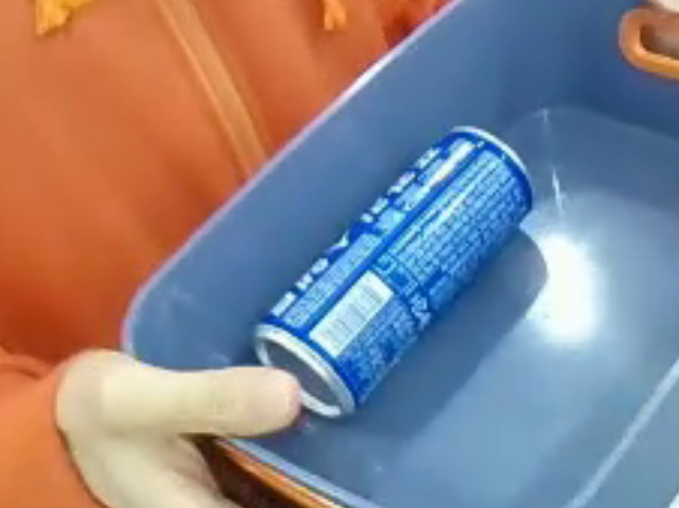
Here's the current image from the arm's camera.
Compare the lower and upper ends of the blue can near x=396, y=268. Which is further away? Upper.
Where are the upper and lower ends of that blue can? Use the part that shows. x=504, y=144 and x=292, y=395
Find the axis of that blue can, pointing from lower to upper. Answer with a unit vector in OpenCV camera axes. (0.59, -0.68, 0.44)
